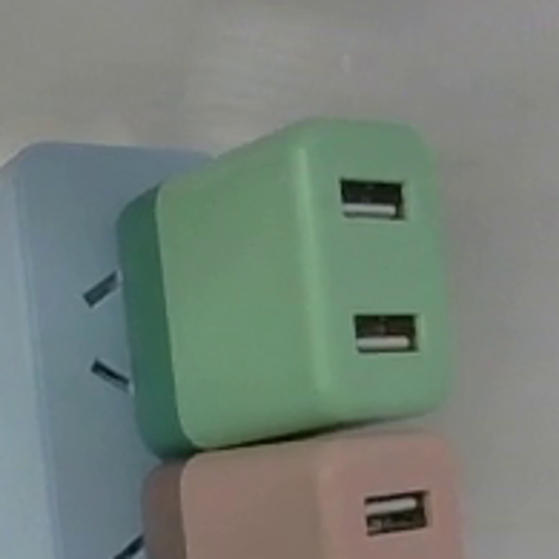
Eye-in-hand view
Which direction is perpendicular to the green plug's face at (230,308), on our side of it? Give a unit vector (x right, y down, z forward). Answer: (-0.72, -0.04, -0.70)
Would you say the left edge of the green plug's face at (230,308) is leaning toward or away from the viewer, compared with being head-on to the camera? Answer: Away.
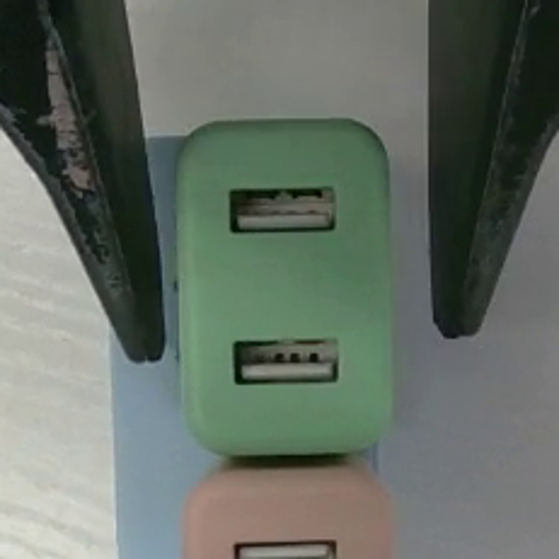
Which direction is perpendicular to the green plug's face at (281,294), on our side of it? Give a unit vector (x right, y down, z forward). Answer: (0.01, -0.13, -0.99)
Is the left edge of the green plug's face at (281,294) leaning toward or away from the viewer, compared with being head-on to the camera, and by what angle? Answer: Toward by 1°.
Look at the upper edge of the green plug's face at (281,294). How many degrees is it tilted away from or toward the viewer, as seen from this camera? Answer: Away by 7°.
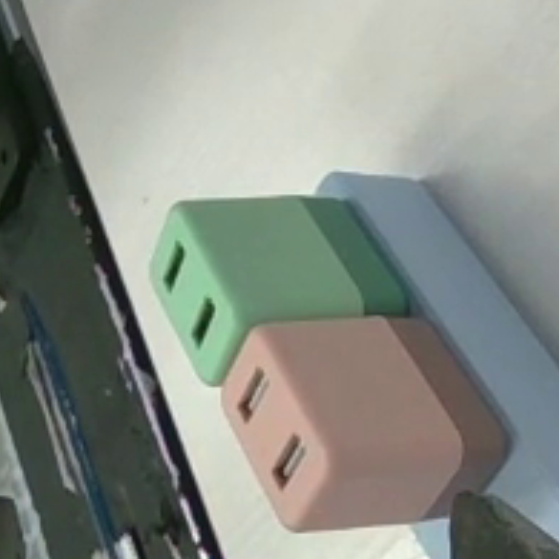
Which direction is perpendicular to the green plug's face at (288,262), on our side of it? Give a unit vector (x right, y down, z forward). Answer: (0.31, -0.72, -0.62)
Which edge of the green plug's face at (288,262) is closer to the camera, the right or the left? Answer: Left.
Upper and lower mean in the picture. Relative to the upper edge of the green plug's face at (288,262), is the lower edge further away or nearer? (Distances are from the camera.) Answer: Nearer.
